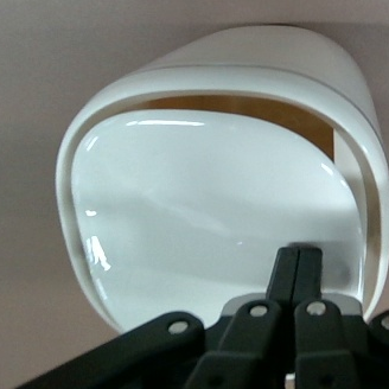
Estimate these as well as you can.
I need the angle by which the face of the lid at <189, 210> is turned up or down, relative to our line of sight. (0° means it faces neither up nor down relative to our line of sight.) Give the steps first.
Normal (right, down, forward): x=-0.32, y=0.52, z=-0.79
Result: 35 deg down
